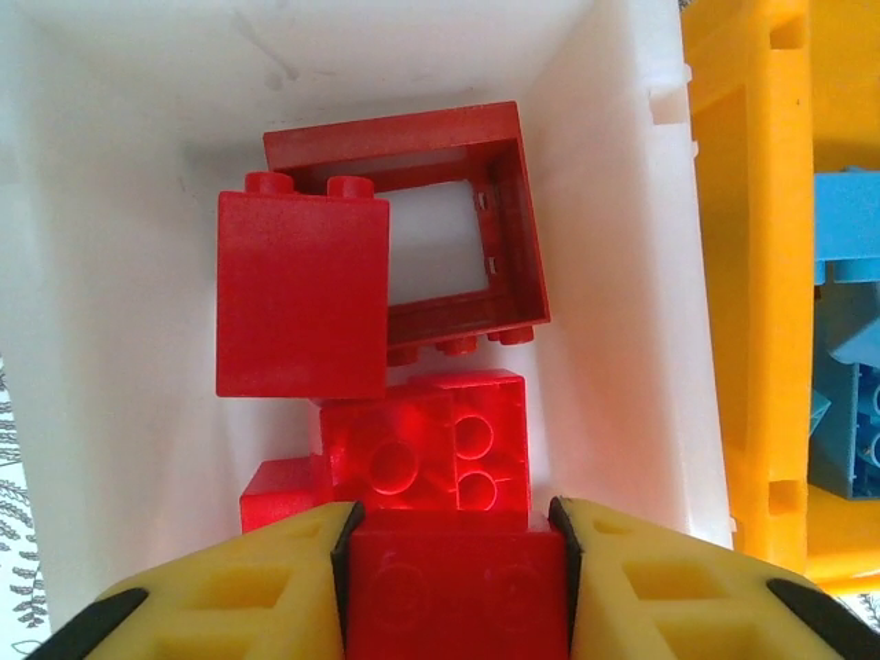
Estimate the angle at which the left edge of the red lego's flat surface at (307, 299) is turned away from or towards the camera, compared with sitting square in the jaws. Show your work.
Normal (right, down, forward): x=0.13, y=0.06, z=-0.99
Line between the fingertips: x=1.00, y=-0.02, z=-0.02
Result: 9 degrees towards

